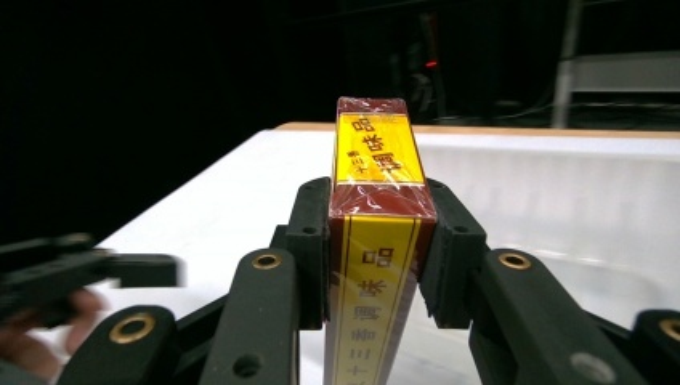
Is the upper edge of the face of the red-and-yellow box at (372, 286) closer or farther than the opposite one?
closer
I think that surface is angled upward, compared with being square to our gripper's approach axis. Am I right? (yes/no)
no
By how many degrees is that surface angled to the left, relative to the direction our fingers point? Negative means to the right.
1
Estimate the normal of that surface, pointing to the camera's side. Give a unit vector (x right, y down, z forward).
(-0.01, 0.56, -0.83)
